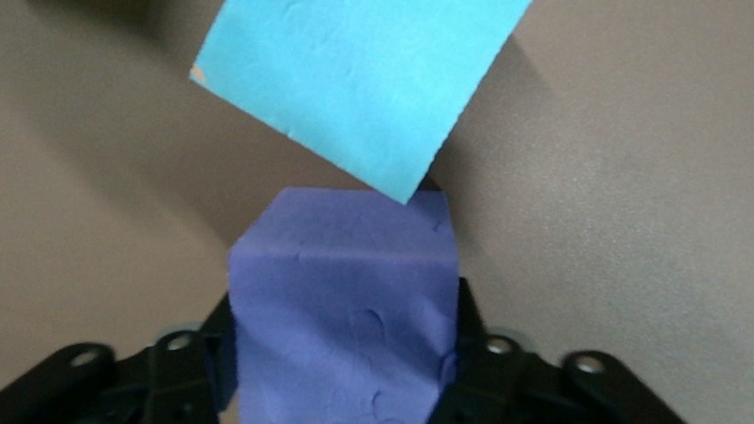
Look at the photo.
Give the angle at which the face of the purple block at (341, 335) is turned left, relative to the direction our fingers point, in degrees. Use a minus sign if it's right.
4

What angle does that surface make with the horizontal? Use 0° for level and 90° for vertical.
3°

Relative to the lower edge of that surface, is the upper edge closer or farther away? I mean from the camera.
Closer

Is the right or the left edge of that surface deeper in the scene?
The left edge

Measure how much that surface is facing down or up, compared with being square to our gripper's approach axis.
2° down

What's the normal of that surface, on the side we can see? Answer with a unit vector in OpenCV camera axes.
(-0.09, 0.28, -0.95)

